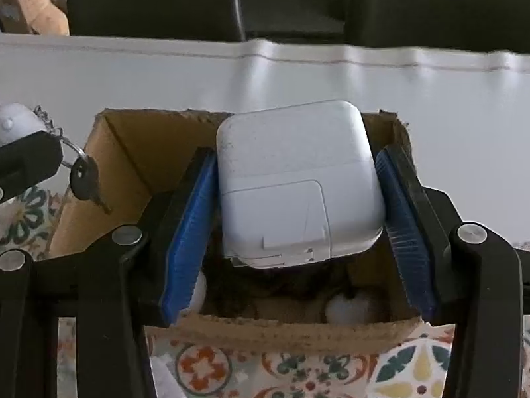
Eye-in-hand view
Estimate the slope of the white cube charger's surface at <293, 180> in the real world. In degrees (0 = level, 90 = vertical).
12°.
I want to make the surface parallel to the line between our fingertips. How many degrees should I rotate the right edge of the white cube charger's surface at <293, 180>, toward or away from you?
Turn it 2° away from me.
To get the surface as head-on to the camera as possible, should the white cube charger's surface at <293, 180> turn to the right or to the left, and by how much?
Turn it 2° to the right.
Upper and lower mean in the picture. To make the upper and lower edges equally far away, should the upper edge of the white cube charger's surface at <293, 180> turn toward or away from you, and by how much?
Turn it 21° toward me.
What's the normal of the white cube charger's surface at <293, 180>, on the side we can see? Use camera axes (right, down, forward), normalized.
(-0.10, -0.32, -0.94)
